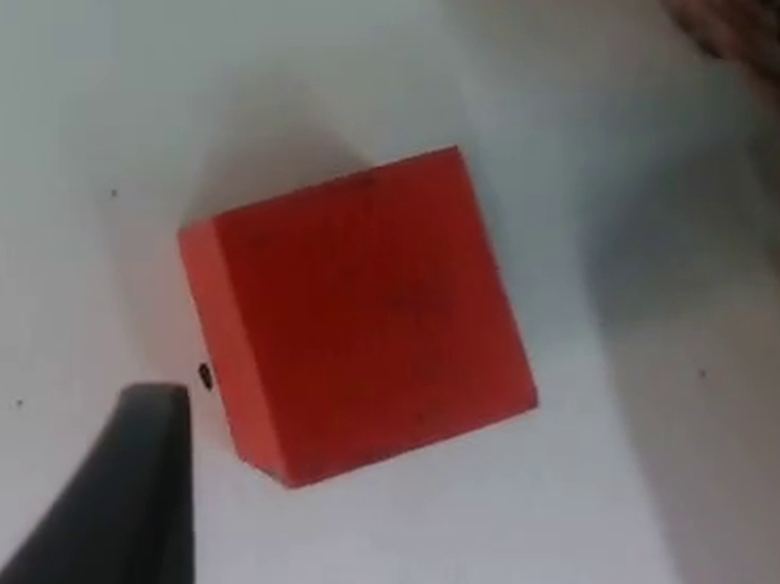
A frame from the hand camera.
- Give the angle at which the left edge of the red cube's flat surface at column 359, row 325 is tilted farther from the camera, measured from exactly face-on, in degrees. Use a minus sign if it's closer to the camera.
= -14
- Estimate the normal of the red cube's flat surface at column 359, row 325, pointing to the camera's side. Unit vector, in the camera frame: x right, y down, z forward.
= x=0.26, y=-0.07, z=-0.96
